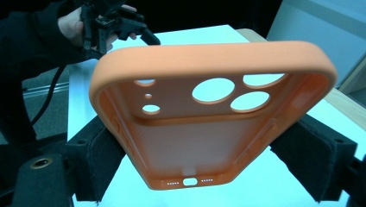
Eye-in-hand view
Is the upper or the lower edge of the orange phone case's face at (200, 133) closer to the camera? Upper.
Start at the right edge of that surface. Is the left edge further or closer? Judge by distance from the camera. Closer.
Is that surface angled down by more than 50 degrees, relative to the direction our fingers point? No.
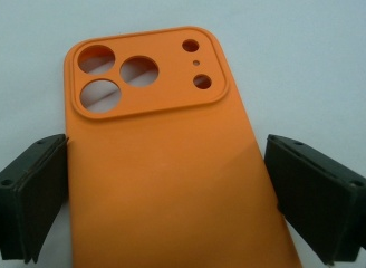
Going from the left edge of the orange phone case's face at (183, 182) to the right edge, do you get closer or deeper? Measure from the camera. Deeper.
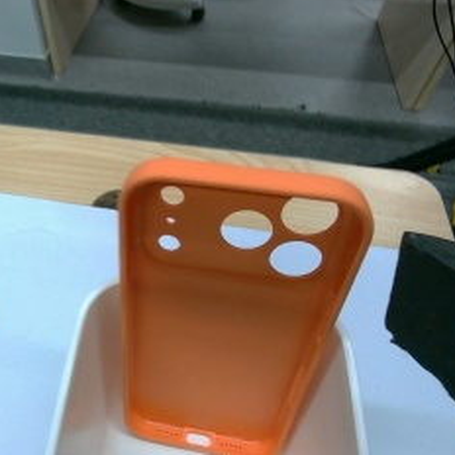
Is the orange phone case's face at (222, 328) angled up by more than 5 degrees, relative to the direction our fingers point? No.
